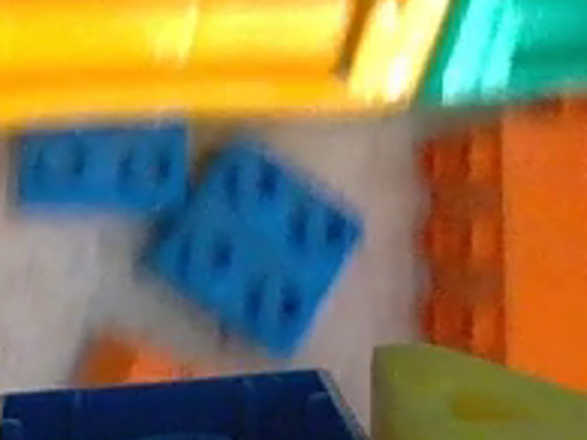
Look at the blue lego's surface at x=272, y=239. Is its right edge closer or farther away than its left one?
Farther away.
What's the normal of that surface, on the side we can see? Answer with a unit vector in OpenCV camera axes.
(0.32, -0.01, -0.95)
